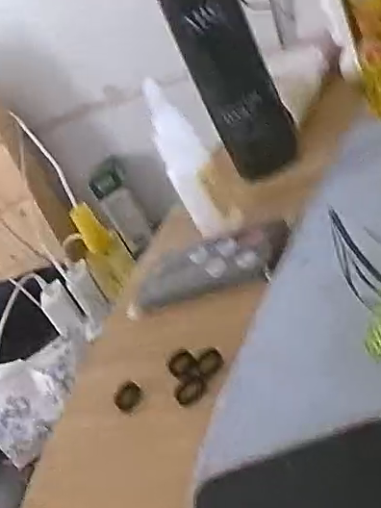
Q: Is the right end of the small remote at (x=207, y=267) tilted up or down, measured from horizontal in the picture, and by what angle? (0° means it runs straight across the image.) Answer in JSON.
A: {"direction": "up", "degrees": 21}
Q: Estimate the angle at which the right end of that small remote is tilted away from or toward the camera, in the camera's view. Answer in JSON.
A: {"direction": "toward", "degrees": 29}
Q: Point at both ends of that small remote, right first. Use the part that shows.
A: (x=291, y=237) and (x=125, y=301)
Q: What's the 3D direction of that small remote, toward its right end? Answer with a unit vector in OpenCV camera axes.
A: x=0.82, y=-0.28, z=-0.50
